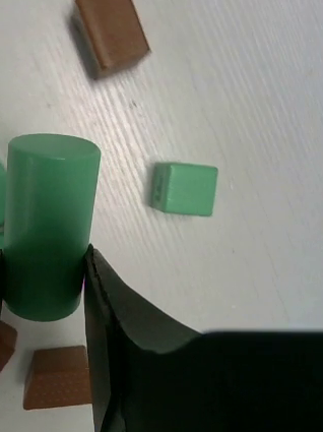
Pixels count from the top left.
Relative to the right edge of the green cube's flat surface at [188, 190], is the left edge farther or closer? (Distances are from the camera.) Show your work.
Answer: Normal (right, down, forward): (0.27, 0.11, -0.96)
Result: closer
